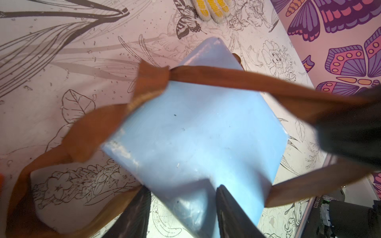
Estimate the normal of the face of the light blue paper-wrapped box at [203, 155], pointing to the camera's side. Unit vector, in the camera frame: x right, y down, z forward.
[0.47, -0.19, -0.86]
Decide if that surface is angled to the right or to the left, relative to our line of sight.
Right.
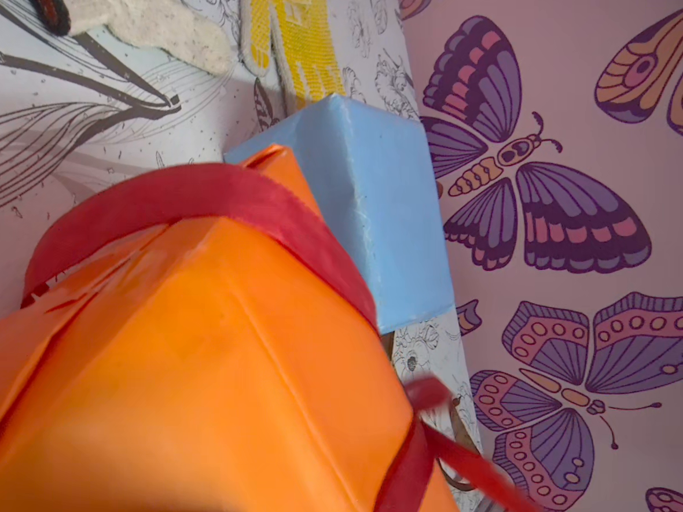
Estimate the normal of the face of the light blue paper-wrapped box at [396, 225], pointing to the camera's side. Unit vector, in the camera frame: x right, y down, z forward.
[0.88, -0.22, -0.42]
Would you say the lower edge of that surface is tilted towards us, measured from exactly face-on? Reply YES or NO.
YES
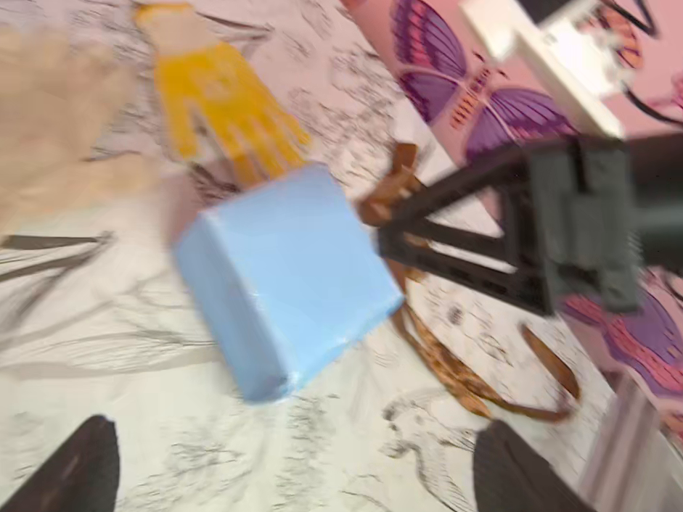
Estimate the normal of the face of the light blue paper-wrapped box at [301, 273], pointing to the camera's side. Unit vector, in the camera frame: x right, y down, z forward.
[0.54, -0.37, -0.75]
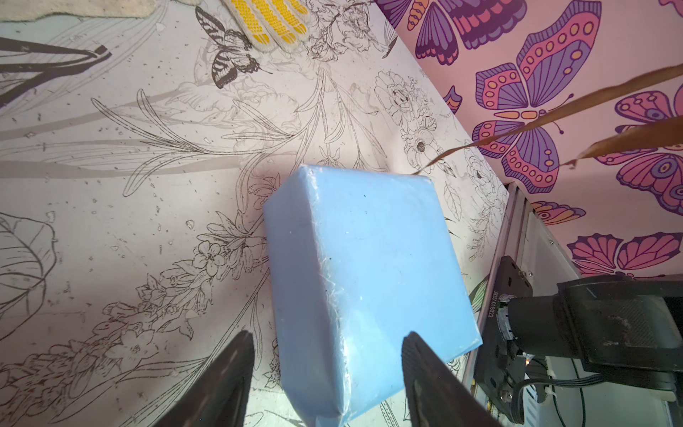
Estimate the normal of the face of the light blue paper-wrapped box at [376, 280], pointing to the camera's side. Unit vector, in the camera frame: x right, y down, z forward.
[0.56, -0.32, -0.76]
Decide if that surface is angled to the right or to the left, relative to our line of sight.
Right.
